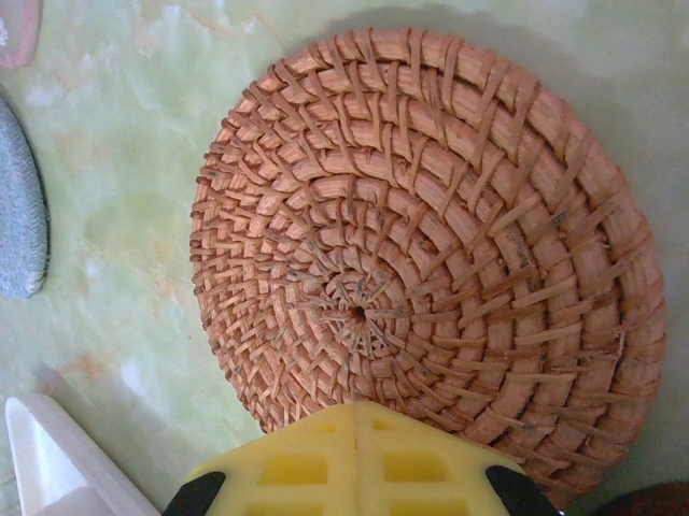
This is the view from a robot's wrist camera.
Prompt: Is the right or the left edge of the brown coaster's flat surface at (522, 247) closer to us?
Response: Right

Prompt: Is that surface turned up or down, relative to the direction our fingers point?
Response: Up

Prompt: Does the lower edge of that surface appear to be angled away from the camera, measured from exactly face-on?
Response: Yes

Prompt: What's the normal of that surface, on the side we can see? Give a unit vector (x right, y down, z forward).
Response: x=-0.58, y=0.21, z=-0.79

